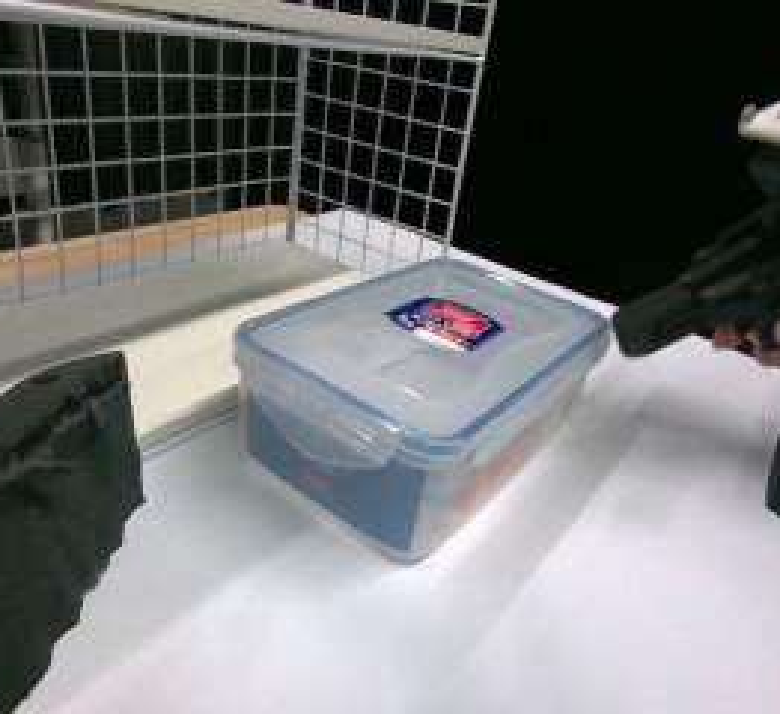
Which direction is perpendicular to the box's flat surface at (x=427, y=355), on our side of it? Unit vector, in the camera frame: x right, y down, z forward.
(0.14, -0.87, -0.48)
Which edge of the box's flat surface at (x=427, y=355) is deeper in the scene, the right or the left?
the right edge
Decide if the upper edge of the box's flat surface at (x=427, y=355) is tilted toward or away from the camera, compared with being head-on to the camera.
away from the camera
